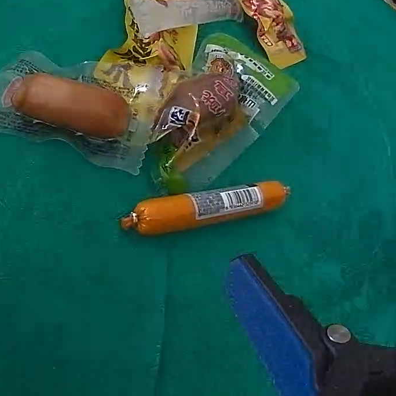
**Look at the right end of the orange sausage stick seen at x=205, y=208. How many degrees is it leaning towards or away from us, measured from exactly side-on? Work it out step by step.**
Ends: right x=289, y=191; left x=120, y=223
Axis, left to right (right, down, forward): x=0.85, y=-0.14, z=0.51
Result: 34 degrees away from us

